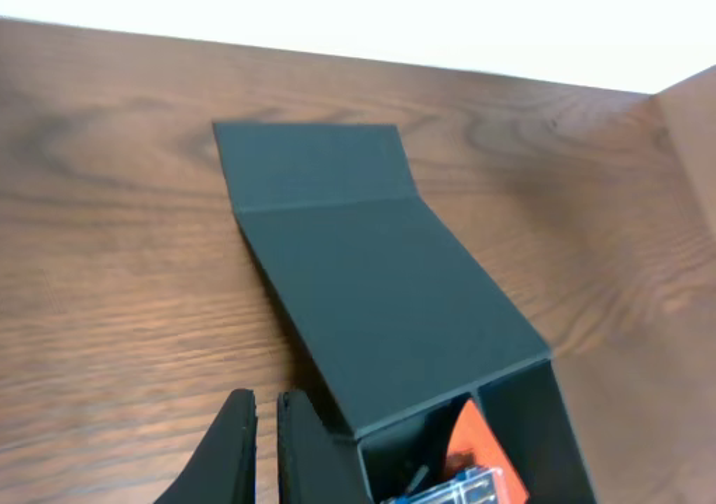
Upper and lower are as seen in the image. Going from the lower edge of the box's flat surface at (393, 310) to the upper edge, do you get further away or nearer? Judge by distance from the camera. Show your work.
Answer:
Normal (right, down, forward): x=0.37, y=-0.69, z=-0.62
Result: further away
